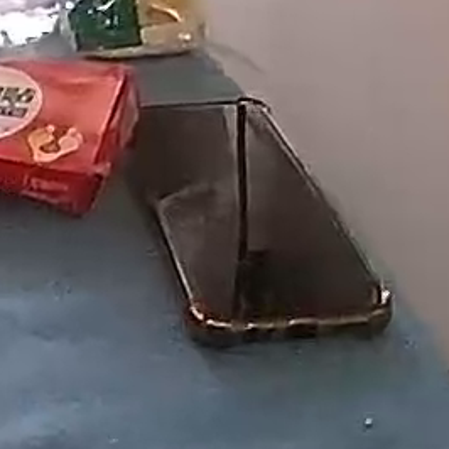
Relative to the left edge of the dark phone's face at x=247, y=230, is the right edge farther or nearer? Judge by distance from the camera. farther
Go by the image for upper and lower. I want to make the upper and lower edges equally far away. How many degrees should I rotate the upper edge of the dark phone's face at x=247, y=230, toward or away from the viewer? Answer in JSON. {"turn": "toward", "degrees": 58}
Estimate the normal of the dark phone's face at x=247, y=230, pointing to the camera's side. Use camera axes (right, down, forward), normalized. (0.07, -0.85, -0.53)
